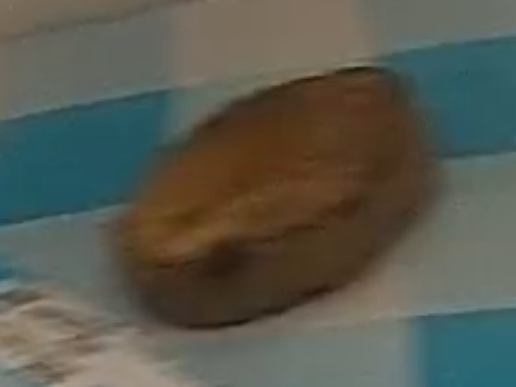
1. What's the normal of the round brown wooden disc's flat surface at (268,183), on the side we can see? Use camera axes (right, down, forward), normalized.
x=-0.21, y=-0.83, z=-0.51
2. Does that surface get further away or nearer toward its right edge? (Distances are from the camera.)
Nearer
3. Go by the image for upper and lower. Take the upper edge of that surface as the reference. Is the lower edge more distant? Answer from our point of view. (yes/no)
No
